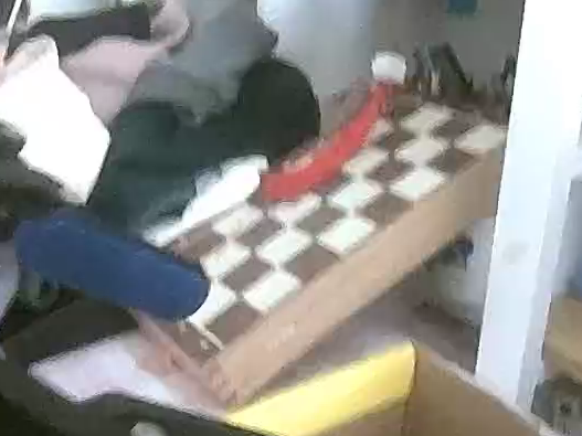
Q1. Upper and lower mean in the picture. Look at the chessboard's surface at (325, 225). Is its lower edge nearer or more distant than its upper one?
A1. Nearer

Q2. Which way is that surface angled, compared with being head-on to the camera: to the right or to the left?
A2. Left

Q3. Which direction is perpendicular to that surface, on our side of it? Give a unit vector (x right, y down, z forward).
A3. x=-0.34, y=-0.77, z=-0.54

